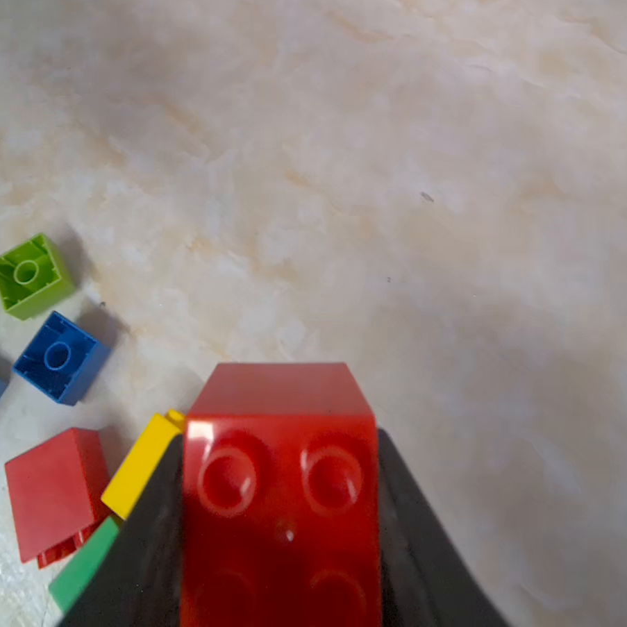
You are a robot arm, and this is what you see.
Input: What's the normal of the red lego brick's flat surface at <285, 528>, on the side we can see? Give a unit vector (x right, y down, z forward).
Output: x=-0.03, y=0.03, z=-1.00
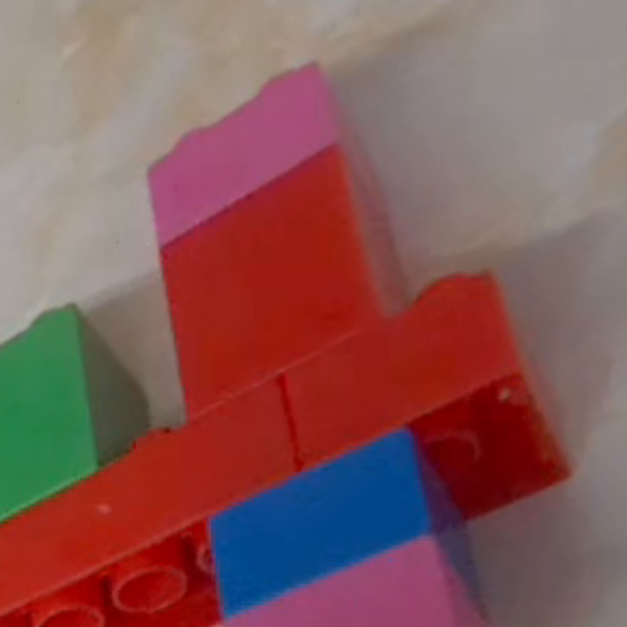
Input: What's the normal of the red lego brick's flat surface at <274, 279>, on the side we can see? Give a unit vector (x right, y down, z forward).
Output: x=-0.39, y=-0.55, z=-0.74
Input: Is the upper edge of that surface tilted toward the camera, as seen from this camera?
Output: No.
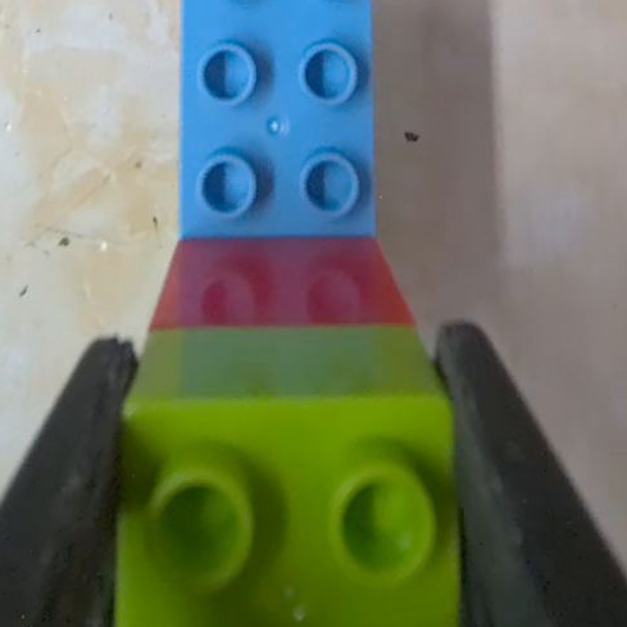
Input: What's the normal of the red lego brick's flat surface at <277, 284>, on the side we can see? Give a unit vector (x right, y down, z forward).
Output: x=-0.01, y=-0.95, z=-0.32
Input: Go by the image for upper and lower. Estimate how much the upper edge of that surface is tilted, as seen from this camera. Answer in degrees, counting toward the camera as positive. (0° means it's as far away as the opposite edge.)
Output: -73
